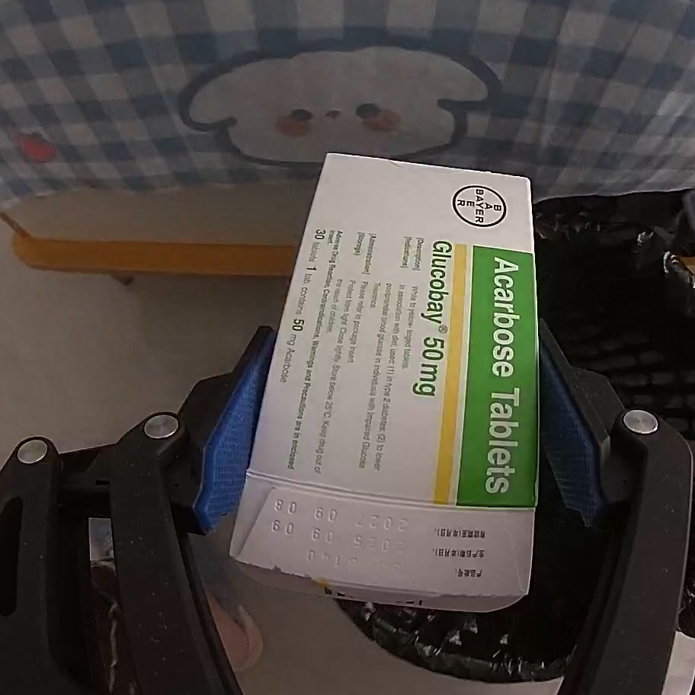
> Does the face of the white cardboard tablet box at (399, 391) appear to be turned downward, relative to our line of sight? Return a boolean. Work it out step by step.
Normal (right, down, forward): (-0.08, -0.36, -0.93)
Result: False
